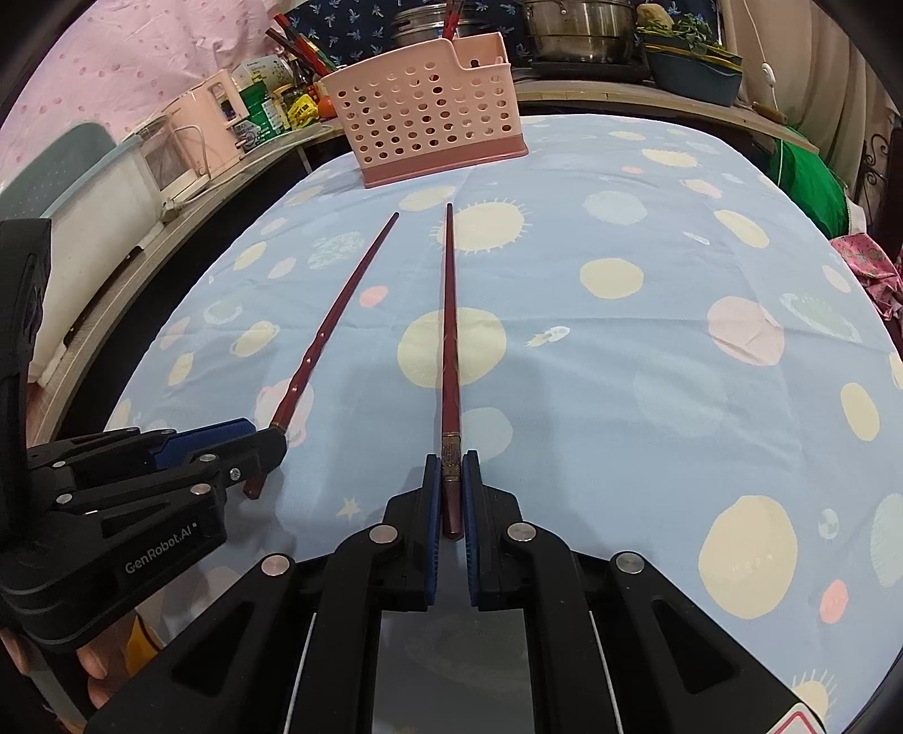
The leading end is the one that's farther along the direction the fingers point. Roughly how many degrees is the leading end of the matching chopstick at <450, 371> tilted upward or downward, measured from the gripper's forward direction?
upward by 37°
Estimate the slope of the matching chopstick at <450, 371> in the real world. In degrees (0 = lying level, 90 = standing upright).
1°
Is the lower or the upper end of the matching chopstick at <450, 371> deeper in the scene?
the upper end
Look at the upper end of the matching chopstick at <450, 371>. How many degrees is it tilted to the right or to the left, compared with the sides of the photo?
to the left by 1°
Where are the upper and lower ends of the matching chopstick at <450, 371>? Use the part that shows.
<449, 203> and <452, 540>
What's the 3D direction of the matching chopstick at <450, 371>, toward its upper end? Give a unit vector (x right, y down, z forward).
[-0.01, -0.77, 0.64]
